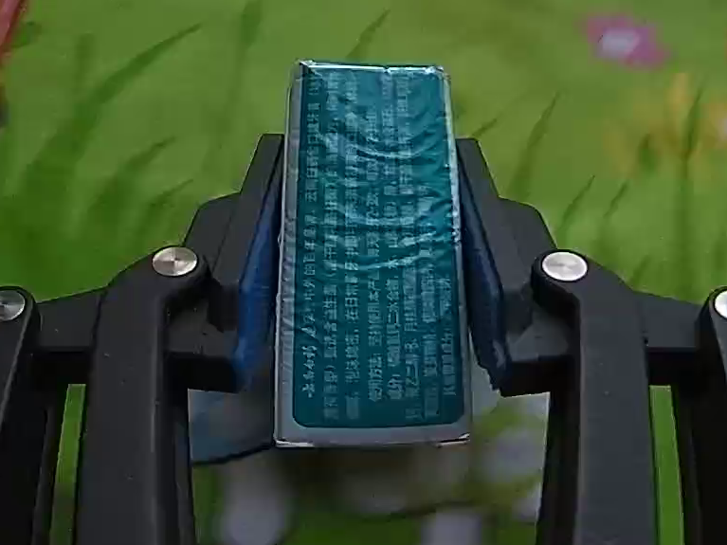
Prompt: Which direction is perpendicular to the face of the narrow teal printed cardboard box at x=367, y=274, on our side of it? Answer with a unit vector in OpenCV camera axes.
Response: (0.04, -0.14, -0.99)

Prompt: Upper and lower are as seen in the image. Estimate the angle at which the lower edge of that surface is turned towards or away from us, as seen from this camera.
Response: 8° towards us

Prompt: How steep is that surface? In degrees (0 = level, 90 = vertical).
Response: 3°

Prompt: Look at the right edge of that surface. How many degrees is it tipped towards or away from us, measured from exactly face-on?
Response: 2° away from us

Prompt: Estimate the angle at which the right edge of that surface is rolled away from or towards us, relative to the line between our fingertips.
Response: 1° away from us

